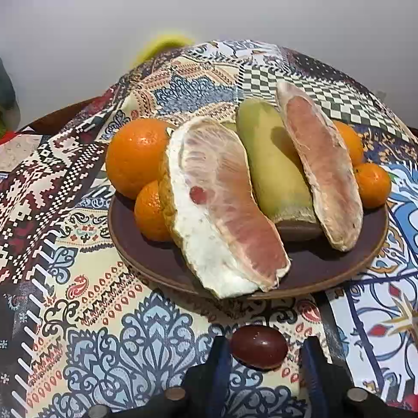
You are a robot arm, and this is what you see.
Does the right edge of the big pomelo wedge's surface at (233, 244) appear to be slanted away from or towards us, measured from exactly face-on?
away from us

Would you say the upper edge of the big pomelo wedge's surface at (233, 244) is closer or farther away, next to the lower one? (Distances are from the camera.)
farther away

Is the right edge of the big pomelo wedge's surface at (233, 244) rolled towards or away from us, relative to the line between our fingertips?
away from us

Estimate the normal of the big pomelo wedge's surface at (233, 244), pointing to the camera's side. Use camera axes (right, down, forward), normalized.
x=0.41, y=-0.51, z=-0.75

